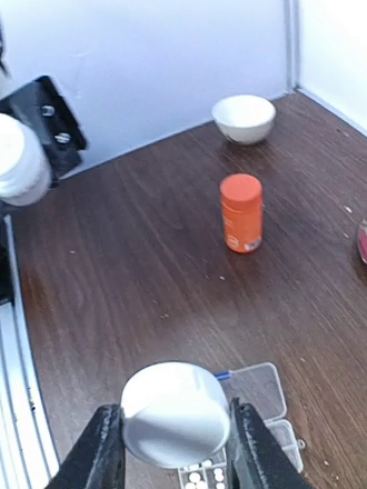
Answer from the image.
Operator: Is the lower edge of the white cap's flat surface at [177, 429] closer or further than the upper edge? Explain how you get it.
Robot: Normal (right, down, forward): (0.08, 0.24, -0.97)
Result: further
